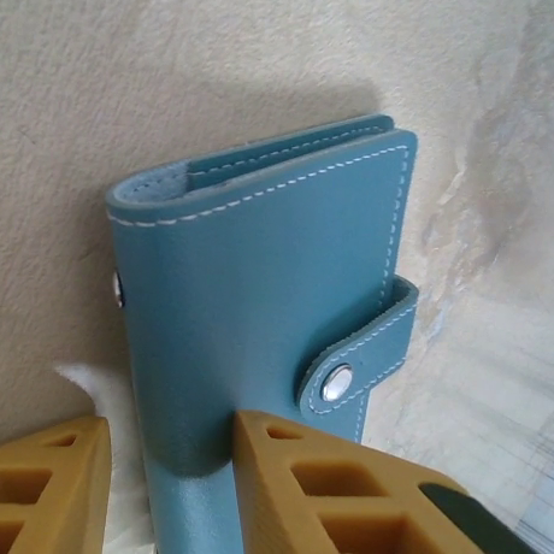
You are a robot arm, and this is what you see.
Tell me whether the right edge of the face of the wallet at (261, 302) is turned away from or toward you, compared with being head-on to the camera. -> away
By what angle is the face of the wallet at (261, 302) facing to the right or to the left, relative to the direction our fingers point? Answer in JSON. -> {"direction": "right", "degrees": 38}
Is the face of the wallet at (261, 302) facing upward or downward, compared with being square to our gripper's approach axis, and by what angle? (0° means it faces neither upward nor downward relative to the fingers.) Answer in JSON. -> {"direction": "up", "degrees": 3}
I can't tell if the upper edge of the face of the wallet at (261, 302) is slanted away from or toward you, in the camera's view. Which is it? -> toward
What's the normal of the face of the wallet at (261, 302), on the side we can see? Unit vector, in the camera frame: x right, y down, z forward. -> [0.76, 0.34, -0.56]
